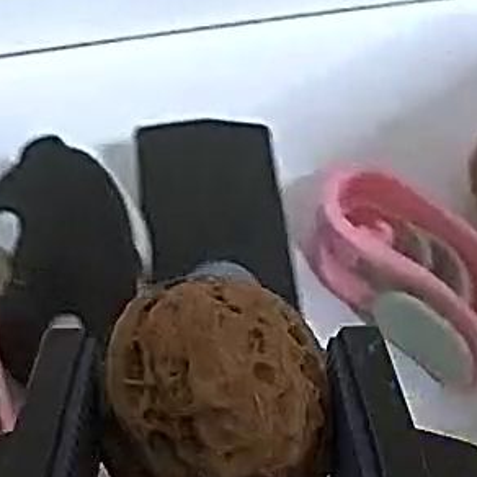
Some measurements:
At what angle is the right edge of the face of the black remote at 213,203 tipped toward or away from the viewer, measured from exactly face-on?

away from the viewer by 8 degrees

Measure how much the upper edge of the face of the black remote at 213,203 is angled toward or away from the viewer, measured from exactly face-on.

away from the viewer by 40 degrees

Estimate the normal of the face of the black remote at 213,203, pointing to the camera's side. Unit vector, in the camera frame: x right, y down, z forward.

[0.12, -0.61, -0.78]

